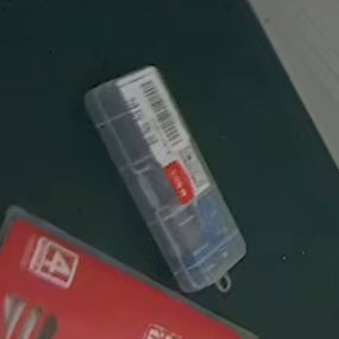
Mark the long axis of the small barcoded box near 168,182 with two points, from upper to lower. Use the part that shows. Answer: 114,78 and 221,284
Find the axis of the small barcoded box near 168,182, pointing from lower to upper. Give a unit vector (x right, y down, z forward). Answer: x=-0.45, y=-0.89, z=-0.11
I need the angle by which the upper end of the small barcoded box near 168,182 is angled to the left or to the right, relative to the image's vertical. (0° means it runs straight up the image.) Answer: left by 27°
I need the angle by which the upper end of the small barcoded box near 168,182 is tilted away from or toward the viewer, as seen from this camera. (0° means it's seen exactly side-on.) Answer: toward by 7°
